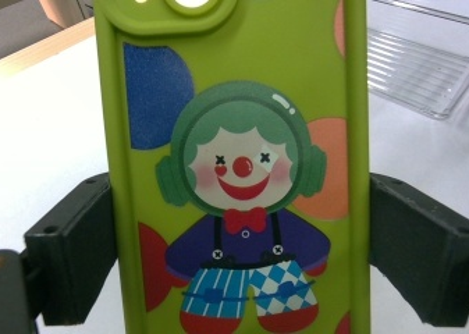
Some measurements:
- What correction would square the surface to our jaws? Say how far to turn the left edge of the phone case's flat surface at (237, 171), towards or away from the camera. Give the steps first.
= Normal (right, down, forward): x=0.09, y=0.12, z=-0.99
Line between the fingertips: x=1.00, y=0.00, z=0.07
Result: Turn it 1° away from the camera
